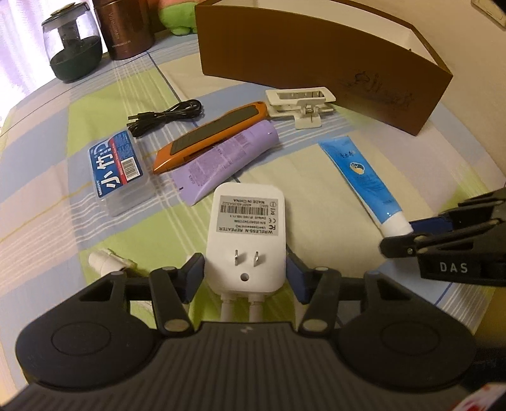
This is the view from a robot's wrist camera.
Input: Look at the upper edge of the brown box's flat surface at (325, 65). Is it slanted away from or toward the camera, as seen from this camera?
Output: Toward the camera
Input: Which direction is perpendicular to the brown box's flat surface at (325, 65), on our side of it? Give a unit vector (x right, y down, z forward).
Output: [-0.33, 0.84, -0.43]
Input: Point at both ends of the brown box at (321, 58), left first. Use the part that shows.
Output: (191, 36) and (441, 110)
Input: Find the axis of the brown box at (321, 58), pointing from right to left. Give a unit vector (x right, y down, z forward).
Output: [-0.94, -0.32, 0.12]
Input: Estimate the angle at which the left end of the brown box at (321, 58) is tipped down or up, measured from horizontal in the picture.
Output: Up by 17°
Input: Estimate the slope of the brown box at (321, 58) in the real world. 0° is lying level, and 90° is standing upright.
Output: 1°
